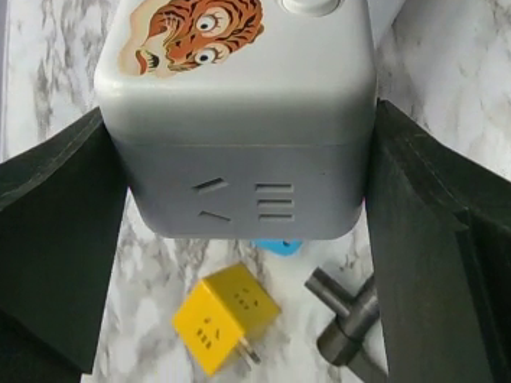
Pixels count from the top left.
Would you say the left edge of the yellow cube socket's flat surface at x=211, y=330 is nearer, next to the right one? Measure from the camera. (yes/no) No
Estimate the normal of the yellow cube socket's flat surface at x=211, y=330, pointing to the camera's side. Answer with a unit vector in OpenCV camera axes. [-0.55, 0.13, -0.83]
